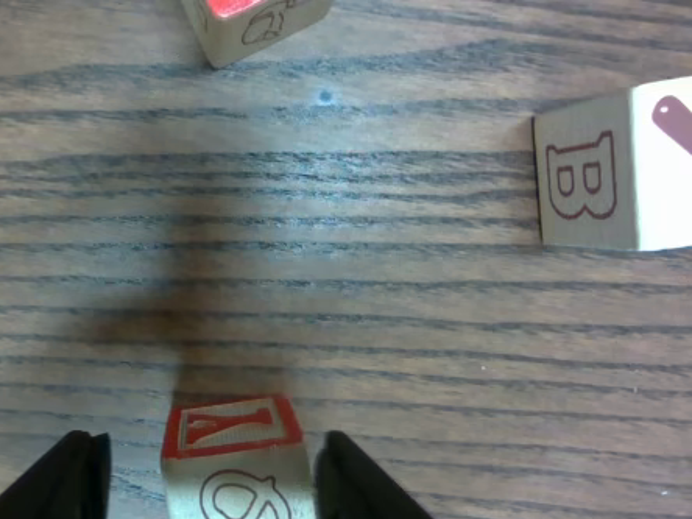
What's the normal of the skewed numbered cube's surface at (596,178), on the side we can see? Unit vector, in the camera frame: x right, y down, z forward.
[-0.96, 0.14, -0.24]

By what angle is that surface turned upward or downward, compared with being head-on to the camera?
Down by 9°

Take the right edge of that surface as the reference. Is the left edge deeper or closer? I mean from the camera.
Deeper

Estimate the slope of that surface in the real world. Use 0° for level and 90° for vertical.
89°

